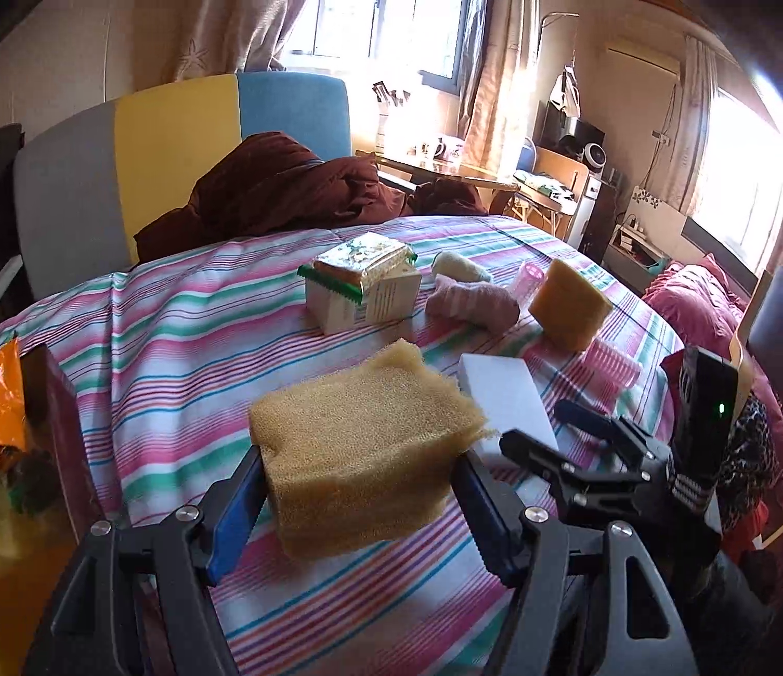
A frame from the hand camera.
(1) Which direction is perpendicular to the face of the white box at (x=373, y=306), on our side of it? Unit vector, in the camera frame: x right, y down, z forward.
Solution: [0.52, 0.57, -0.64]
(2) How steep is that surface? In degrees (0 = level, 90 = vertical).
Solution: 88°
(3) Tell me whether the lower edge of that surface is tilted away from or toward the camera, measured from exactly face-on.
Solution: away
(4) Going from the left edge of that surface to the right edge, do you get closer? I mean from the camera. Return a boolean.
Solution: false
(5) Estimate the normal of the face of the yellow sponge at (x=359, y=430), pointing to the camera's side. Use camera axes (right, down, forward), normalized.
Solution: [-0.01, -0.83, -0.55]
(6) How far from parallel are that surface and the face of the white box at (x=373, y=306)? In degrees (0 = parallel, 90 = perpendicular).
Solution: 83°
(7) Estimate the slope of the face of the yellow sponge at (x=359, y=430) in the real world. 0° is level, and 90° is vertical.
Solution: 11°
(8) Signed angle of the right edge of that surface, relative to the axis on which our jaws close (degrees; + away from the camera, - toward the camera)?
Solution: -4
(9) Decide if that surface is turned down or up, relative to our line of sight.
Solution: up
